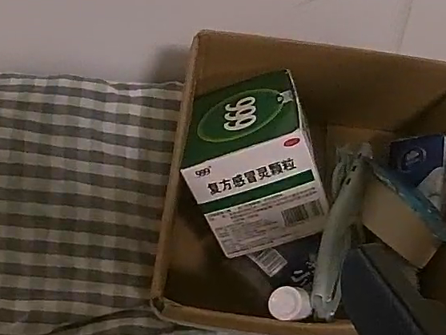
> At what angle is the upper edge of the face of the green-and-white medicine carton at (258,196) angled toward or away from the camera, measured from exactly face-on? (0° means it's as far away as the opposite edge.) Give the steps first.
Normal (right, down, forward): (-0.03, 0.56, -0.83)
Result: Toward the camera by 37°
